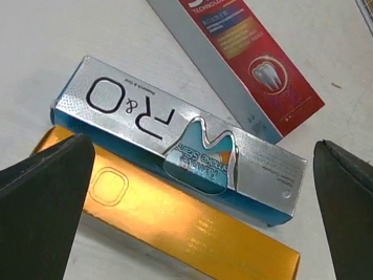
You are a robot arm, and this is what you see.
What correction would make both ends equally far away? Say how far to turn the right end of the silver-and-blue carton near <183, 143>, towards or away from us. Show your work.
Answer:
Ends: right <299, 201>; left <65, 83>
Axis, left to right (right, down, forward): [0.89, 0.45, 0.11]
Result: Turn it towards us by 7 degrees.
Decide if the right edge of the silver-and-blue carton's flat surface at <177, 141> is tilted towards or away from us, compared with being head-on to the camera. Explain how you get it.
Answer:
Normal (right, down, forward): [0.24, -0.26, -0.94]
Result: Away from us.
